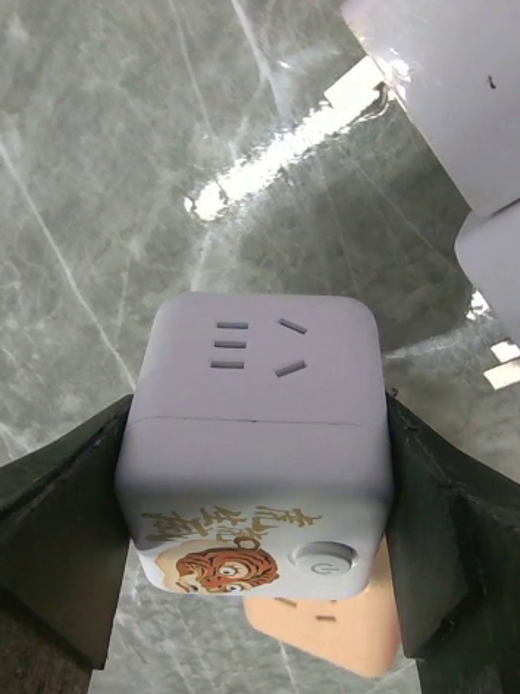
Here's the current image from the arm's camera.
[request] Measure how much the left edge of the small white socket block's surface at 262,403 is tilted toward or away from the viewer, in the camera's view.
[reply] 0 deg.
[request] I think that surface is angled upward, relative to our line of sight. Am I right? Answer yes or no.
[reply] Yes.
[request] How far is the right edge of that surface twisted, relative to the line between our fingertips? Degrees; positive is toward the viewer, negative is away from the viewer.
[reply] -2
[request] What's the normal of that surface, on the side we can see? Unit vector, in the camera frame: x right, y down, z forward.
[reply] x=0.00, y=-0.67, z=-0.74
